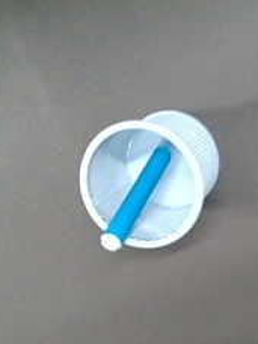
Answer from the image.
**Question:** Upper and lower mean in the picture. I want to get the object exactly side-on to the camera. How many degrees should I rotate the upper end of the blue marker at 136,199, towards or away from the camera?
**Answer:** Turn it towards the camera by 34°

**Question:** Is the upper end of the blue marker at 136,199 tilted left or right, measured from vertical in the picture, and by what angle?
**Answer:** Right by 31°

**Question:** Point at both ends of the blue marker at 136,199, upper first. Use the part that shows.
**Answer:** 167,148 and 107,249

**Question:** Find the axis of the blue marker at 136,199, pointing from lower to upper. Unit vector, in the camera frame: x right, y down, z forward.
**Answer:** [0.44, -0.68, 0.58]

